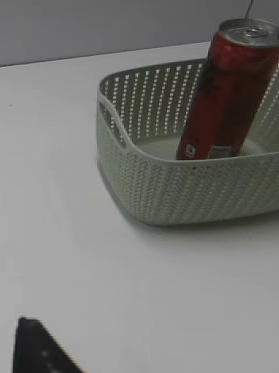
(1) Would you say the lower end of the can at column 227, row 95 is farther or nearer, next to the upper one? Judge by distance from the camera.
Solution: farther
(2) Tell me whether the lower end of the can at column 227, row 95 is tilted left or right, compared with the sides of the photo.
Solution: left
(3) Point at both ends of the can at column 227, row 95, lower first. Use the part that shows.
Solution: column 200, row 165 and column 256, row 19
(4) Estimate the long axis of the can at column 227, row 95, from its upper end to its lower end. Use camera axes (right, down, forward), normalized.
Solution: x=-0.17, y=0.71, z=0.68
